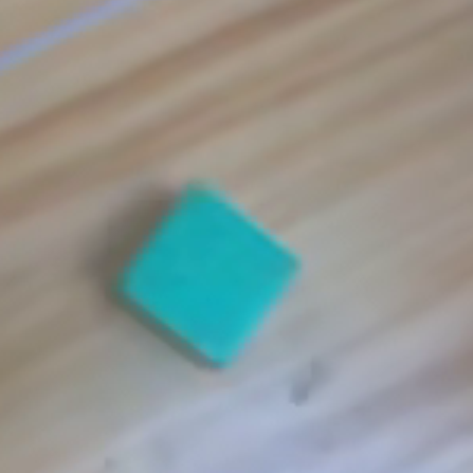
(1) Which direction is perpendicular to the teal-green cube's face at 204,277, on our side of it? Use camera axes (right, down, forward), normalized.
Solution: x=0.17, y=-0.10, z=-0.98
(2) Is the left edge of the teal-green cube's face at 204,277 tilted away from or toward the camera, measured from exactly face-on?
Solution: Toward the camera
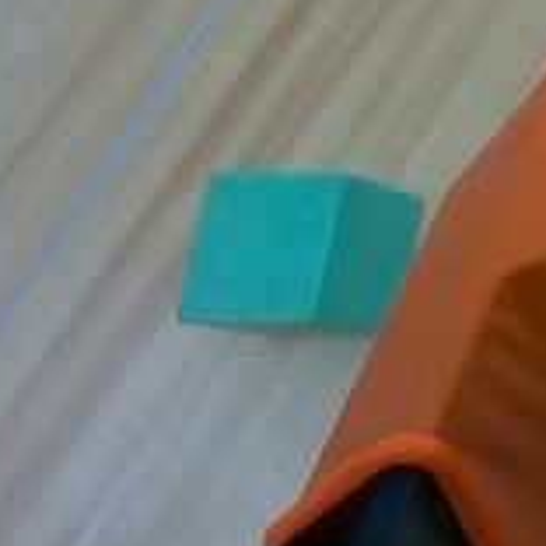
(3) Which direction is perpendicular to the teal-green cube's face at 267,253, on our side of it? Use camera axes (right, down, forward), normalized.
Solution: x=-0.57, y=-0.17, z=-0.81
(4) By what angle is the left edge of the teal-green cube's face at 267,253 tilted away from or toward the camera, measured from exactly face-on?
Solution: Away from the camera by 35°
